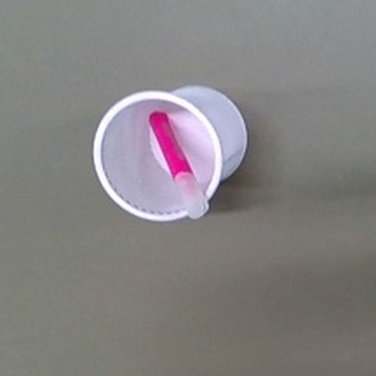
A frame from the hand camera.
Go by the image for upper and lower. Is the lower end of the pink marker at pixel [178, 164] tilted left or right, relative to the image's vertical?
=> Right.
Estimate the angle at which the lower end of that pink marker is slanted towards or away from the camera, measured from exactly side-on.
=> Towards by 47°.
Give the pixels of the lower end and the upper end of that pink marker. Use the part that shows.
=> [202, 216] and [153, 112]
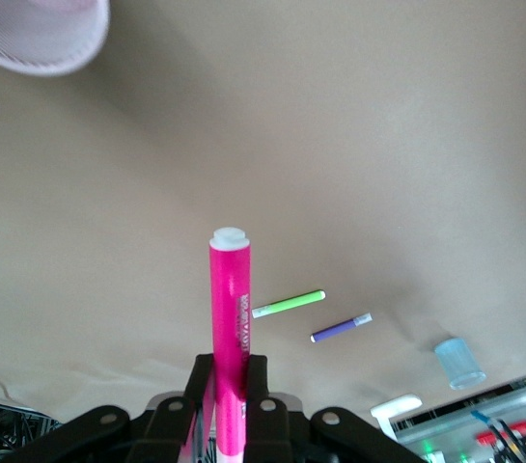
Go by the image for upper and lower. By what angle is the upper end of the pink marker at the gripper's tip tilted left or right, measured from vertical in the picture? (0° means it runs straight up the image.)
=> 0°.
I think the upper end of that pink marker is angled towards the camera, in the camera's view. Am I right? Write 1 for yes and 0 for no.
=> 1
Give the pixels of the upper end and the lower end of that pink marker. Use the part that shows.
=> [231, 228] and [229, 462]
